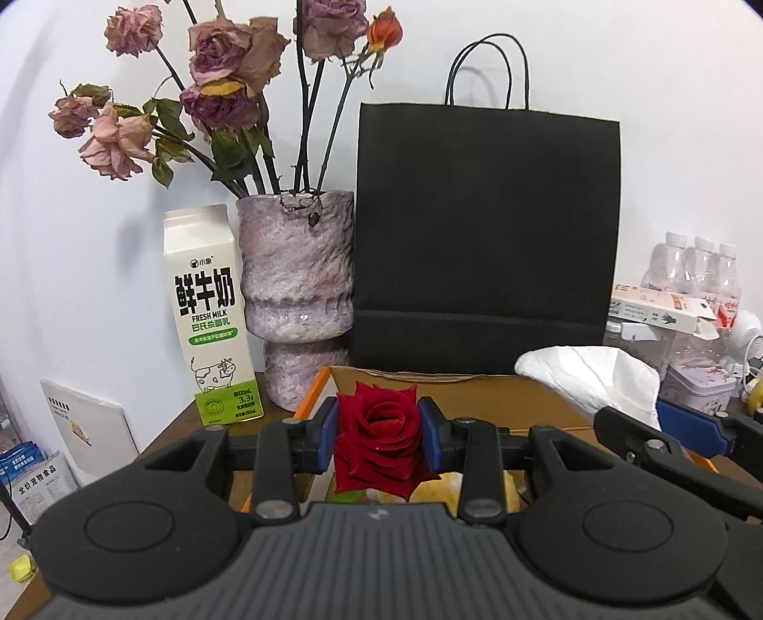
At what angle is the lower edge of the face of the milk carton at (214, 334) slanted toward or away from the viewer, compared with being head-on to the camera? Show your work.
Normal (right, down, forward): (0.50, 0.25, -0.83)
Result: 18 degrees away
